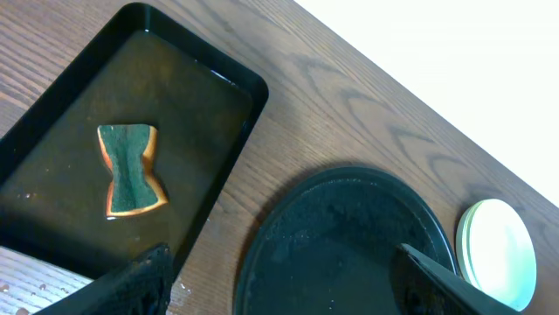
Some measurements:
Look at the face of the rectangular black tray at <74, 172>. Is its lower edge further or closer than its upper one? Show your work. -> Normal (right, down, forward): x=0.40, y=-0.22, z=-0.89
Result: Closer
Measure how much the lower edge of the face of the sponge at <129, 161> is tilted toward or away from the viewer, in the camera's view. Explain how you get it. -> Normal (right, down, forward): x=0.42, y=-0.24, z=-0.87
Result: 13° toward the viewer
